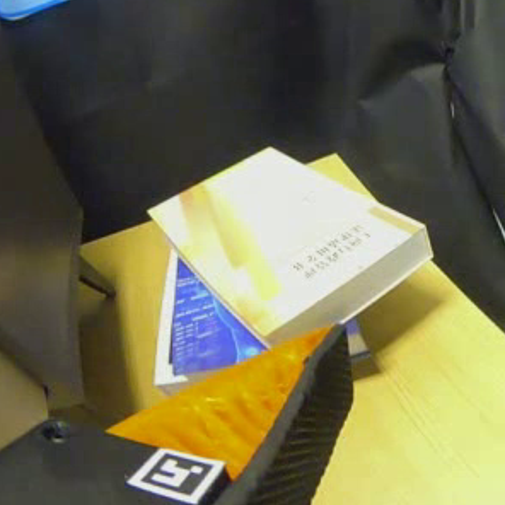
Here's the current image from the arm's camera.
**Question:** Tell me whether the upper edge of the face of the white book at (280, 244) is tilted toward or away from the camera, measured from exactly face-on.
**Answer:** away

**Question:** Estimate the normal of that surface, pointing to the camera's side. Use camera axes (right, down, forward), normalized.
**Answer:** [-0.36, -0.66, -0.66]

